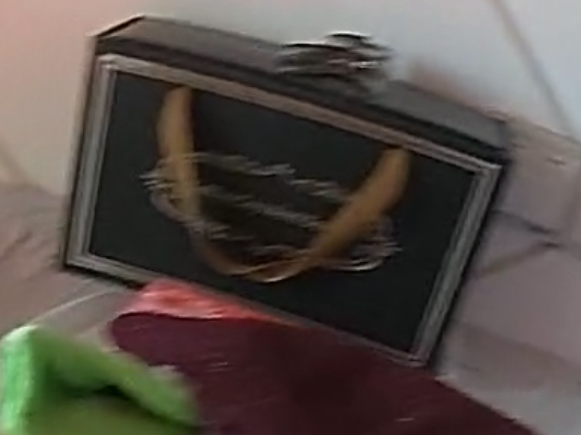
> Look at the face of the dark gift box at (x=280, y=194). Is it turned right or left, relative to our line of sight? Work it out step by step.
Normal (right, down, forward): (-0.14, 0.32, -0.94)
Result: left
